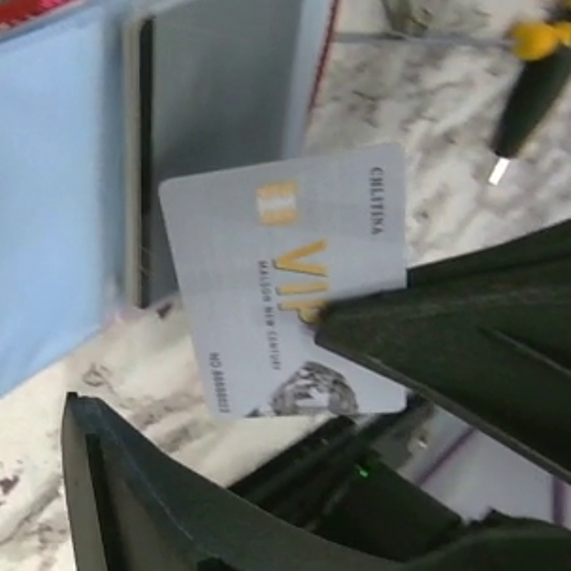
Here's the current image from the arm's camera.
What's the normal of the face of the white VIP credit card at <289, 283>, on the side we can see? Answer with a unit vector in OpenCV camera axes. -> x=0.06, y=0.57, z=-0.82
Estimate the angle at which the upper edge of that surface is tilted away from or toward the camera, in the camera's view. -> toward the camera by 35°
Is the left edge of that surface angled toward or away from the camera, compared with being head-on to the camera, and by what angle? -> toward the camera by 5°
